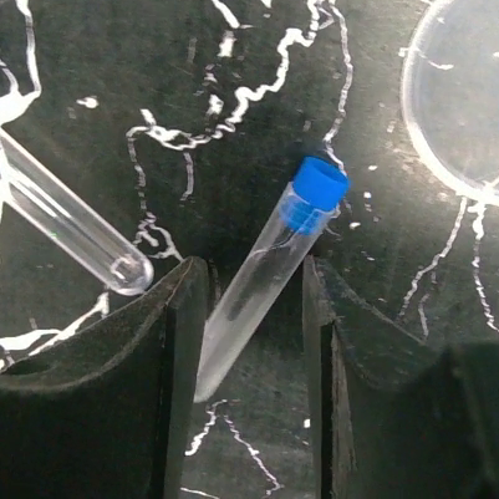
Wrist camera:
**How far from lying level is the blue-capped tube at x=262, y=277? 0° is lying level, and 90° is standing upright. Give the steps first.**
Ends: upper x=330, y=164; lower x=190, y=397
Axis, lower to upper (right, down, forward): [0.43, -0.75, -0.51]
Up: [-0.10, 0.47, -0.88]
Result: 3 degrees

